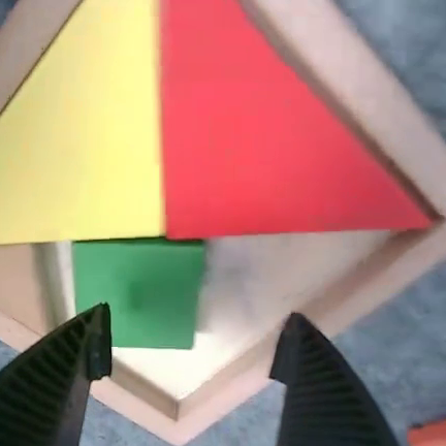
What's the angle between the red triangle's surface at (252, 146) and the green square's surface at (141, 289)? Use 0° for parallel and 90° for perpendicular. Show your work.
Normal (right, down, forward): x=0.13, y=0.41, z=-0.90
Other normal: x=0.12, y=0.43, z=-0.90
Result: 1 degree.

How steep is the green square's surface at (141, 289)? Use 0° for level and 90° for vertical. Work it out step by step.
Normal (right, down, forward): x=0.12, y=0.43, z=-0.90
Up: x=0.12, y=0.43, z=-0.89
Result: 0 degrees.

